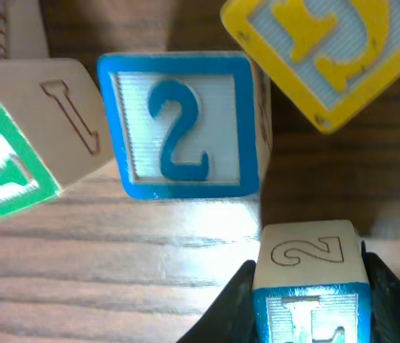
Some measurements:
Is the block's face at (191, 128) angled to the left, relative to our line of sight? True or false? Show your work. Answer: Normal (right, down, forward): x=-0.29, y=0.36, z=-0.89
Result: True.
